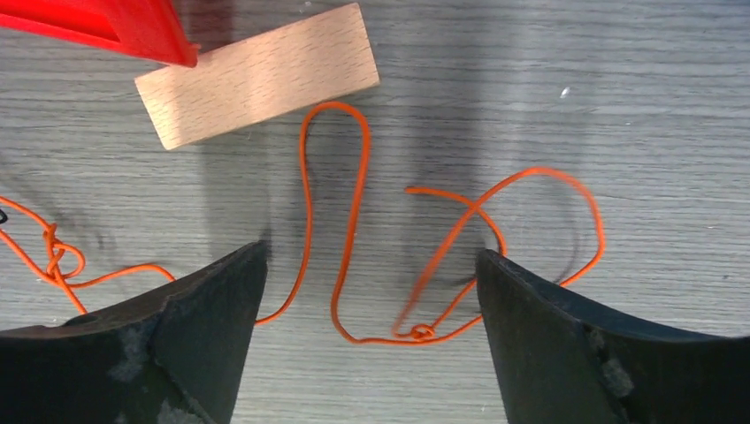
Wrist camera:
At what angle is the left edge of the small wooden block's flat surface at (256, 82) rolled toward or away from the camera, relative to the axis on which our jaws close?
1° away.

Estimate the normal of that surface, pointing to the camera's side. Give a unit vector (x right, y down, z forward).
x=-0.02, y=0.31, z=-0.95

